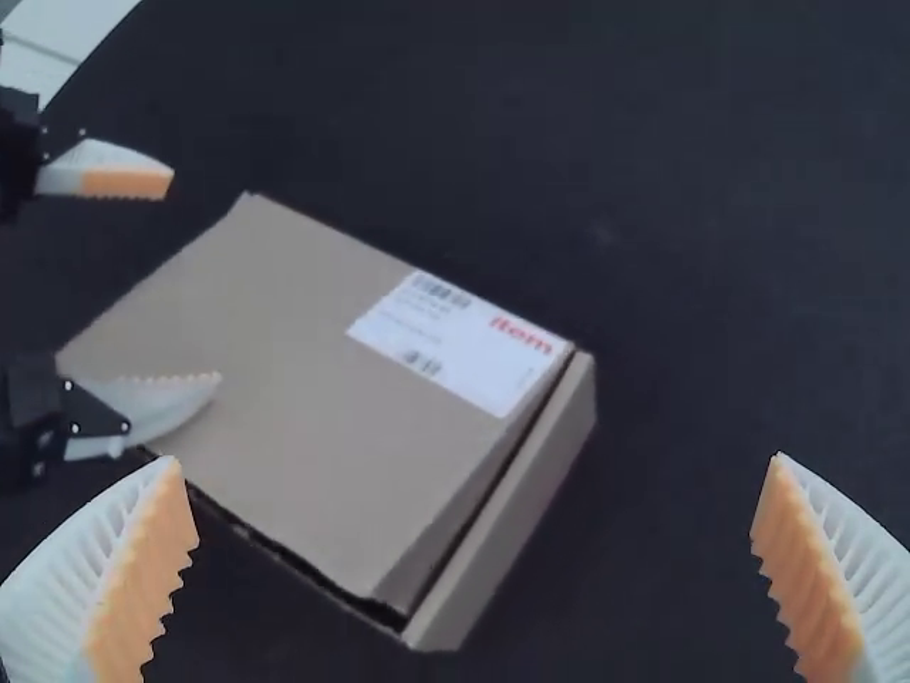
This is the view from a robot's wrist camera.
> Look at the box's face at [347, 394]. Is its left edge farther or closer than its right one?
farther
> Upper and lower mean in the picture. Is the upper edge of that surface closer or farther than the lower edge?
farther
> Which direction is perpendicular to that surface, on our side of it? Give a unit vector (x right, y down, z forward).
[-0.19, -0.41, -0.89]
